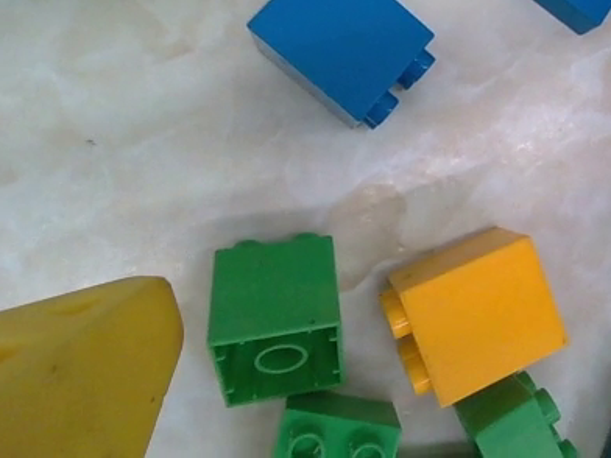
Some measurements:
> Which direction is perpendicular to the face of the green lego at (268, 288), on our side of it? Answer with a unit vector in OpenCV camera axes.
x=-0.09, y=-0.68, z=-0.73
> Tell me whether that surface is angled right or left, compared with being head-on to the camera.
Left
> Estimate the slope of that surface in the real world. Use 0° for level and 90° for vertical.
47°
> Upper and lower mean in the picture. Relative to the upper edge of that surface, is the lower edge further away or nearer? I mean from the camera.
Nearer
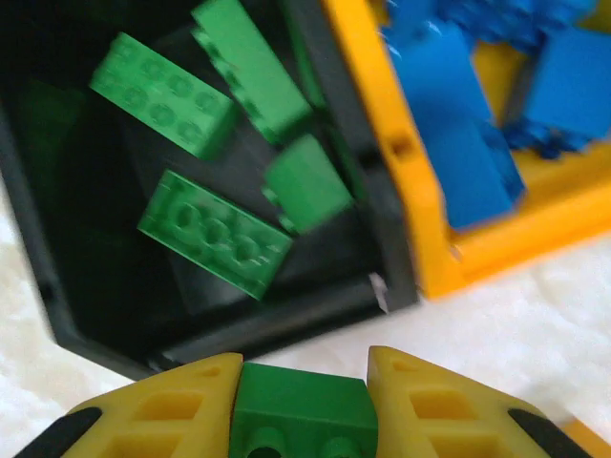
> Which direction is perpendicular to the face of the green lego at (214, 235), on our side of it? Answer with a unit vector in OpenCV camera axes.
x=-0.09, y=-0.04, z=-1.00
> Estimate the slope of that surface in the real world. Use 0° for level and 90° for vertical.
3°
